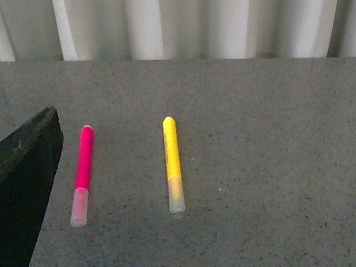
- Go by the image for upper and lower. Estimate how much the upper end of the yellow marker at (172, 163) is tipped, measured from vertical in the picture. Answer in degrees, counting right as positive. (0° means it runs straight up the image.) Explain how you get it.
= Ends: upper (168, 117); lower (177, 212)
Result: -5
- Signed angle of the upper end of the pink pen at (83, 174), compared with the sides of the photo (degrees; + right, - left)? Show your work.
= Ends: upper (89, 125); lower (77, 226)
Result: 6
